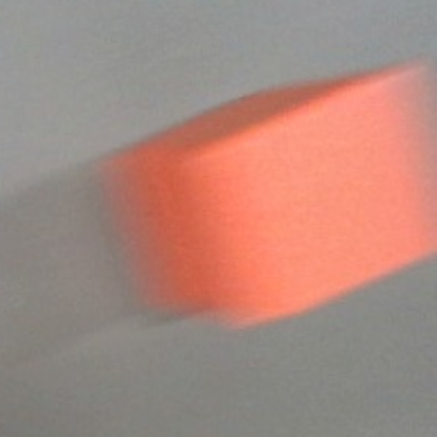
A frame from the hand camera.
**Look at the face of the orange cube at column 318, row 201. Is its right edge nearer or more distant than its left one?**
More distant.

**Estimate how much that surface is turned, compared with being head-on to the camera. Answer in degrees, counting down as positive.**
4

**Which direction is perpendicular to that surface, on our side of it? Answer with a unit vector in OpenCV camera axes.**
(0.46, 0.06, -0.88)

